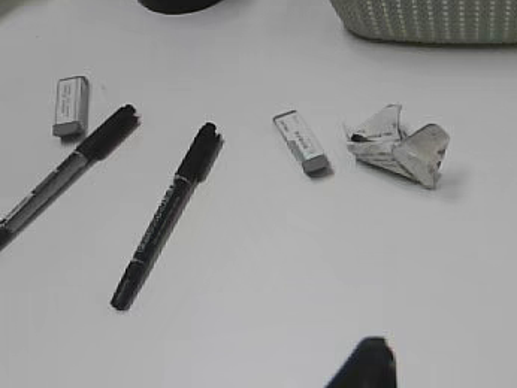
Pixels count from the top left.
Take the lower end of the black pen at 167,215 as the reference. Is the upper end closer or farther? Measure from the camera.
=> Farther.
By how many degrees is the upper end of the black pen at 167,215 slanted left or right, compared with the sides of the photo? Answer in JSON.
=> {"direction": "right", "degrees": 29}
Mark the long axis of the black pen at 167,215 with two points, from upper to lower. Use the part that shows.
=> 216,126 and 115,309
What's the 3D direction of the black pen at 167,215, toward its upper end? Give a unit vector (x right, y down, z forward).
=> (0.34, -0.76, 0.56)
